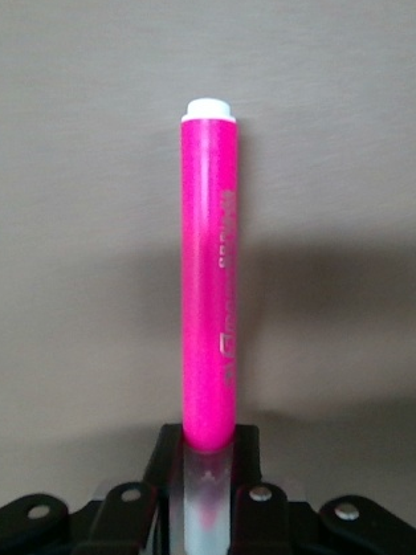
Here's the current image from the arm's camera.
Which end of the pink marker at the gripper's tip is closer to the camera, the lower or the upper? Upper
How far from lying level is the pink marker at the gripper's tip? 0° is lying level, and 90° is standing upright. 1°
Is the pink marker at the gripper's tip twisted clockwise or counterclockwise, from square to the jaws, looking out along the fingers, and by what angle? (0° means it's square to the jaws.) Clockwise by 2°
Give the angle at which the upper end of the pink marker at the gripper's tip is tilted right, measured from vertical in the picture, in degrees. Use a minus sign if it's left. 0
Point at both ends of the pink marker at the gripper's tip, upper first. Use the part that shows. x=209, y=98 and x=209, y=451
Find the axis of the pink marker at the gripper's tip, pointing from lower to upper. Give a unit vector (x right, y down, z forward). (0.00, -0.98, -0.18)
